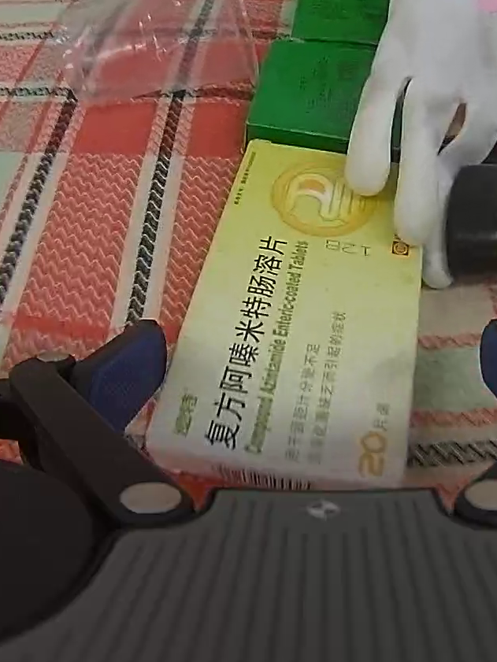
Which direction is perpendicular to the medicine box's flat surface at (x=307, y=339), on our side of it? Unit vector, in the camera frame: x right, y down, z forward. [-0.02, -0.51, -0.86]
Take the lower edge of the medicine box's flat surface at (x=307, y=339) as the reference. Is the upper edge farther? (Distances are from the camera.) yes
